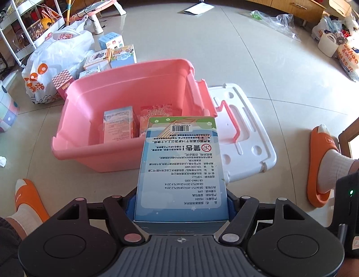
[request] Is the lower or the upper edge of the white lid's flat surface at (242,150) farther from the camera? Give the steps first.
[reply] Normal (right, down, forward): x=-0.03, y=-0.48, z=-0.88
Result: Upper.
